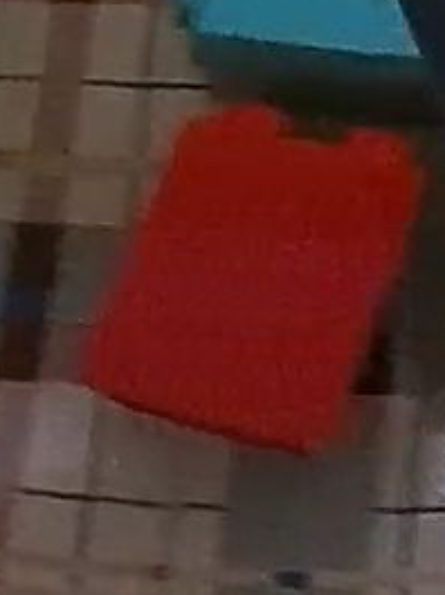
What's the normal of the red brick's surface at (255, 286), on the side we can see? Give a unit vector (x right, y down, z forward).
[-0.10, -0.19, -0.98]
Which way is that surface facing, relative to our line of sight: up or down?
Up
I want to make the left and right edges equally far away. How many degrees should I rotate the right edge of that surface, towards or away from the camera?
Turn it 5° away from the camera
